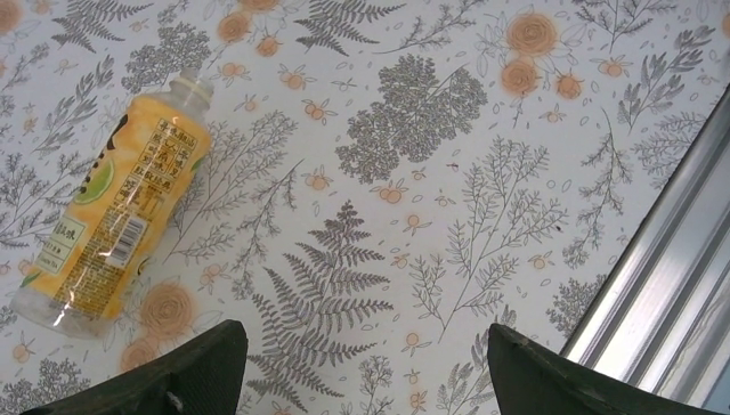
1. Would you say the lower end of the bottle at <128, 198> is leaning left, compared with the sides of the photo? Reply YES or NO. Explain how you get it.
Ends: lower <54, 330>; upper <198, 72>
Result: YES
